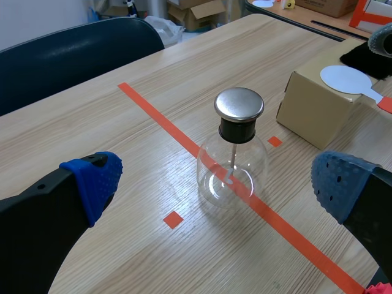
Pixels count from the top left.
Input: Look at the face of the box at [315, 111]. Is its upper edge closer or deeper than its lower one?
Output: Closer.
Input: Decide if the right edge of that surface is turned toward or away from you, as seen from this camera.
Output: Toward me.
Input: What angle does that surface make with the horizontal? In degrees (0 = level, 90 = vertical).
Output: 89°.
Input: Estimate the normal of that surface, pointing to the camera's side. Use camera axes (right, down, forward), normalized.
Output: x=-0.76, y=0.49, z=-0.43
